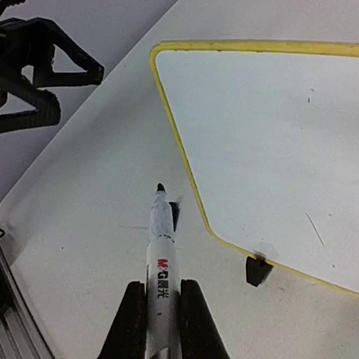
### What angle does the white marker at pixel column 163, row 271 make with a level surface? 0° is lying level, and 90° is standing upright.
19°.

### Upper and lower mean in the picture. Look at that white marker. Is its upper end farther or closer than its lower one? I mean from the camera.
Farther.

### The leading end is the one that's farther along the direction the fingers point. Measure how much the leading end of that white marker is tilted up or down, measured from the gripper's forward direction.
Down by 3°.

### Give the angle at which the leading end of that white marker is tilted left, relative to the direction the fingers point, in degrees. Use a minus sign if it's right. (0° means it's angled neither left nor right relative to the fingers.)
0

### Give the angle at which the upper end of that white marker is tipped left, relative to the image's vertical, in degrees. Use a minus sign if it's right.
0

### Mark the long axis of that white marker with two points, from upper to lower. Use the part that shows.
column 162, row 184 and column 163, row 358

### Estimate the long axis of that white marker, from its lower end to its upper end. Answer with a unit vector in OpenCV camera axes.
[-0.05, -0.54, 0.84]

